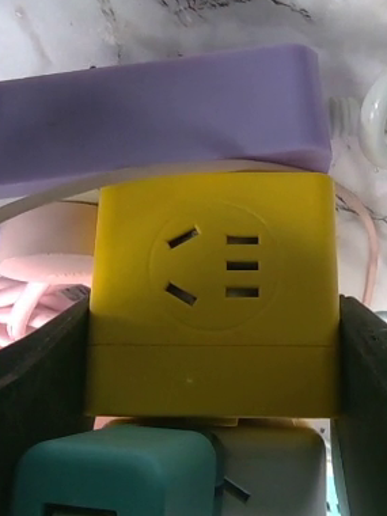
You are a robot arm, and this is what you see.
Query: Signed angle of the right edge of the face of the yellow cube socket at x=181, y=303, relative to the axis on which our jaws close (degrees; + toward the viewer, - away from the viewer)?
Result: 1
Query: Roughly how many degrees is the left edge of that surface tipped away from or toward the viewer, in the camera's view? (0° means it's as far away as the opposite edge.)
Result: 8 deg away from the viewer.
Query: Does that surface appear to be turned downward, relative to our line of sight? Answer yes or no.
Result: No.
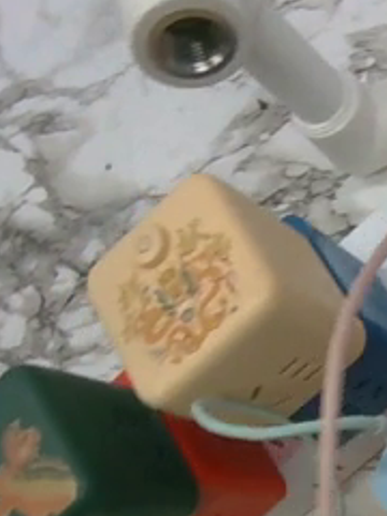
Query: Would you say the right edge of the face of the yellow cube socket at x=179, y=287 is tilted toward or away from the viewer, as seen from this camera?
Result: Toward the viewer.
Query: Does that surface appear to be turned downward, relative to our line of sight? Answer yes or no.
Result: No.
